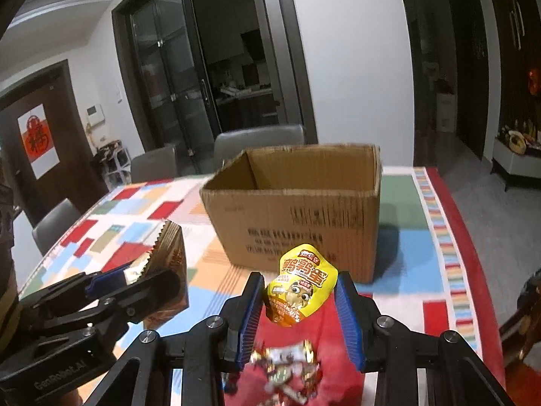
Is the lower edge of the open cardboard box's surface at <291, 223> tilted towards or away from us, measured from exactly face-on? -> away from us
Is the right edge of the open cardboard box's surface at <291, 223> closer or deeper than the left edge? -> closer
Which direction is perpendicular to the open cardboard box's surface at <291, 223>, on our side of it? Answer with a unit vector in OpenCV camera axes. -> [-0.39, 0.57, -0.72]
